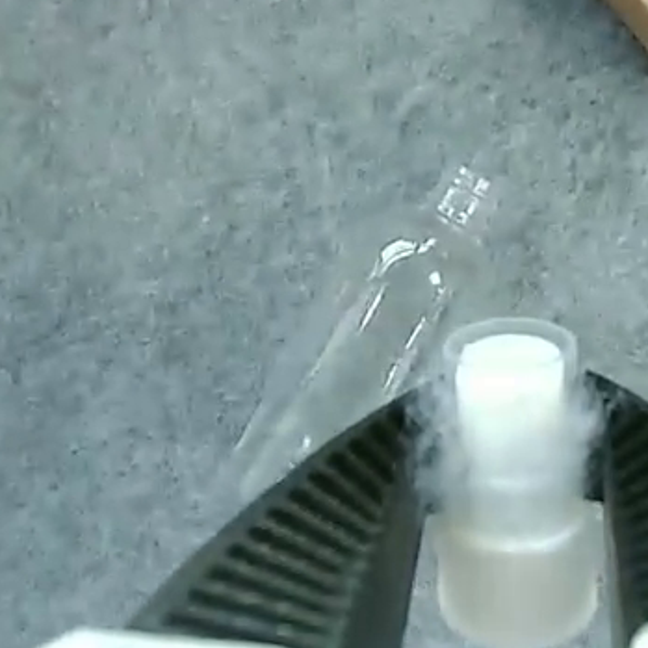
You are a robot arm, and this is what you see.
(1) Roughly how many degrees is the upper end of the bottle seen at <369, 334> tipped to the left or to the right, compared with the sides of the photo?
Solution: To the right by 40°.
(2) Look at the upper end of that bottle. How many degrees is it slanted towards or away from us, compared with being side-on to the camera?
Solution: Towards us by 15°.
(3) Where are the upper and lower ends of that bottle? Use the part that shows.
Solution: <494, 184> and <236, 493>
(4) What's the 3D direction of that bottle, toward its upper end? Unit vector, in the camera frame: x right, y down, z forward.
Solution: [0.61, -0.75, -0.27]
